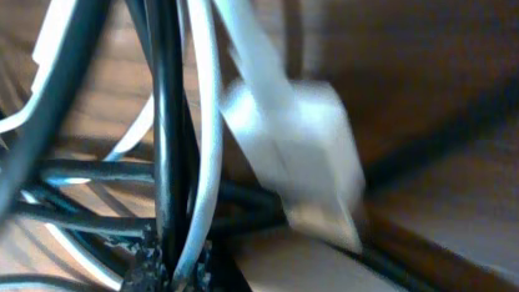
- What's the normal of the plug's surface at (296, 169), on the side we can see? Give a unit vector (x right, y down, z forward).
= x=-0.50, y=0.53, z=-0.68
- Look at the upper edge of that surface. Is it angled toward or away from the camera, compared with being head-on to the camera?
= Toward.
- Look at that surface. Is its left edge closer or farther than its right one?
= Farther.
